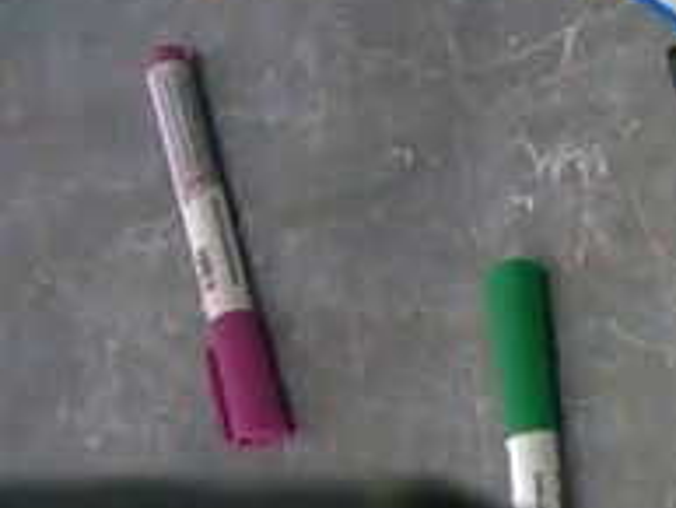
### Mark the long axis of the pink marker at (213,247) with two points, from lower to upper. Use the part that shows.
(261,447) and (164,46)

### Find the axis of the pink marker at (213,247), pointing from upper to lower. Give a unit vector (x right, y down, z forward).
(0.21, 0.82, -0.53)

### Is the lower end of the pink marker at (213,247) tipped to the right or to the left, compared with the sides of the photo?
Right

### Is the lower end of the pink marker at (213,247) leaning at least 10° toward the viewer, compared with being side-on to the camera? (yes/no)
Yes

